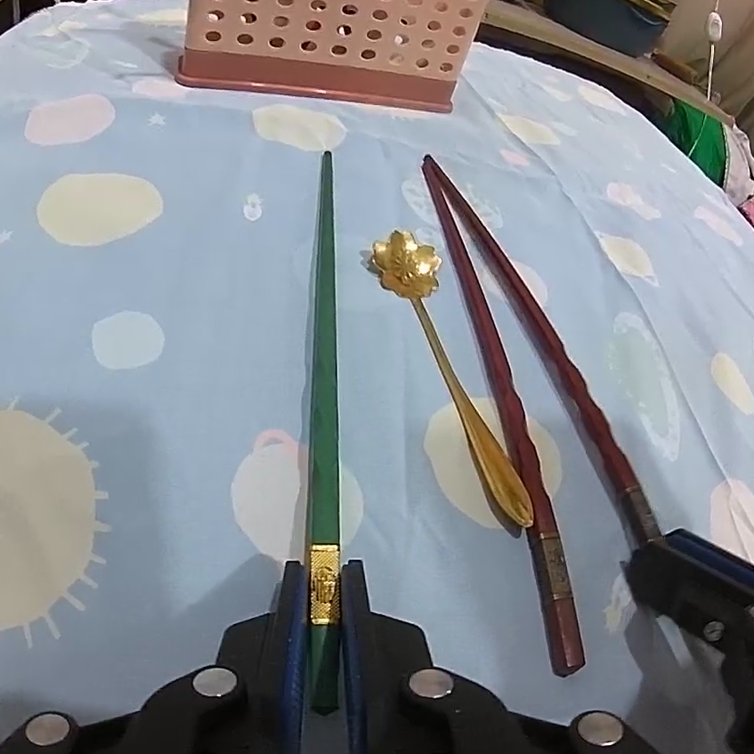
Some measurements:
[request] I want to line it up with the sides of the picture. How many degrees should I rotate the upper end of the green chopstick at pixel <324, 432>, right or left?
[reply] 0°.
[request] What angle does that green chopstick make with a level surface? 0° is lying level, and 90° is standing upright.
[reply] 2°.
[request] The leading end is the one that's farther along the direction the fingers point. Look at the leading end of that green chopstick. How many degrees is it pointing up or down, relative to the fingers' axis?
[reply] Up by 39°.
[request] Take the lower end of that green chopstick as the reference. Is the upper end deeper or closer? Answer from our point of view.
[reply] Deeper.
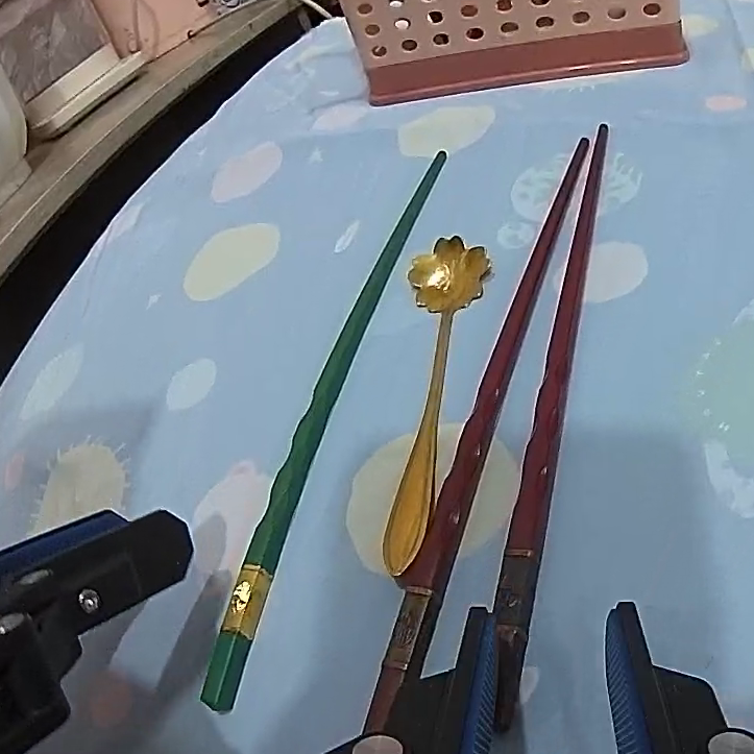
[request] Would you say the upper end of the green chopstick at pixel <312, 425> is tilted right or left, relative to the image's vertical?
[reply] Right.
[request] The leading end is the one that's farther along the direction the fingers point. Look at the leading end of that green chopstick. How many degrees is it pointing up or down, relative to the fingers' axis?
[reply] Up by 43°.
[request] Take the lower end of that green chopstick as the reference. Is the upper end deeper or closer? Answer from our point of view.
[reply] Deeper.
